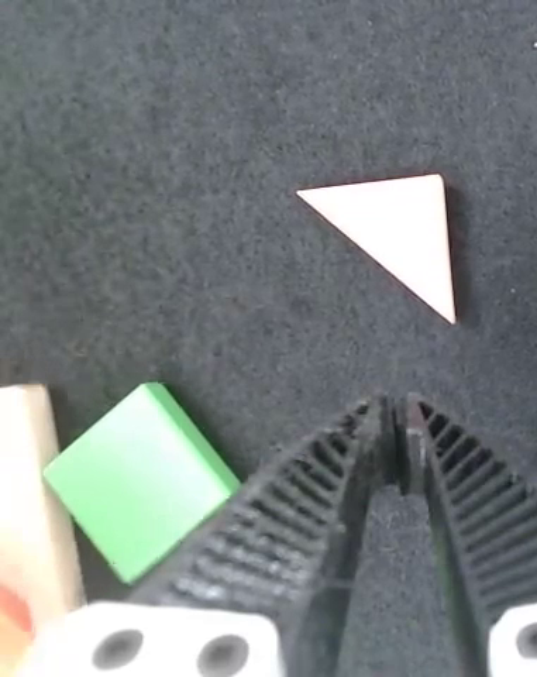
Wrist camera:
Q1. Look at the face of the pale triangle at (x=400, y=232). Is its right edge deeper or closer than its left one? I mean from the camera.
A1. Closer

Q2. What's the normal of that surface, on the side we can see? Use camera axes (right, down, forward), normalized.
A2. [-0.34, 0.02, -0.94]

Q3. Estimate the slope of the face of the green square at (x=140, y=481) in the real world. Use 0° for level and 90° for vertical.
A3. 2°

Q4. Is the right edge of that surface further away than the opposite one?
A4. No

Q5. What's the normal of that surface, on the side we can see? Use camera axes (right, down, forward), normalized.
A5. [-0.35, -0.02, -0.94]

